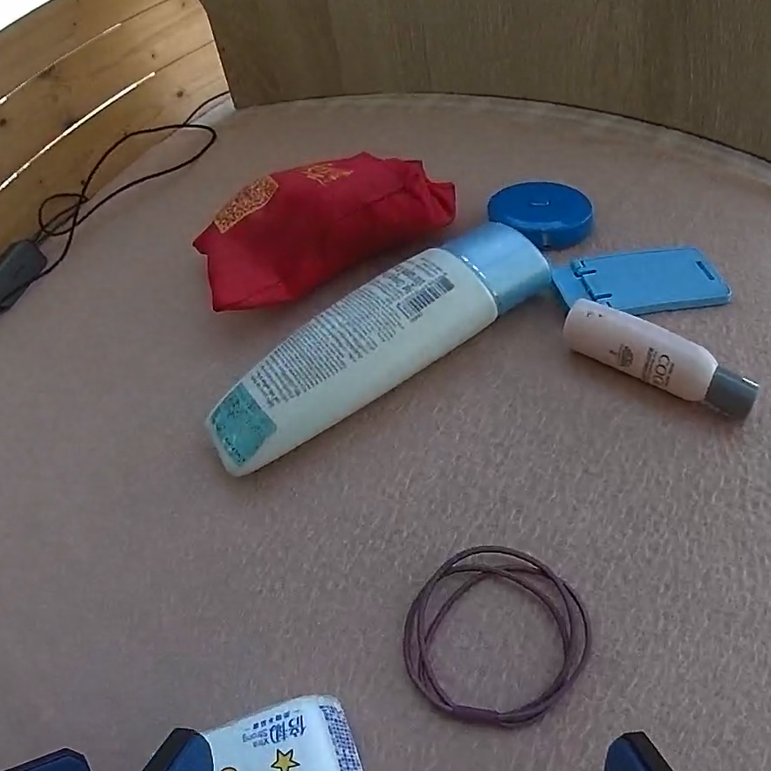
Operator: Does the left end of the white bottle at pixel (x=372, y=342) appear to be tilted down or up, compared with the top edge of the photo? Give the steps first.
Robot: Ends: left (x=215, y=453); right (x=538, y=248)
Result: down
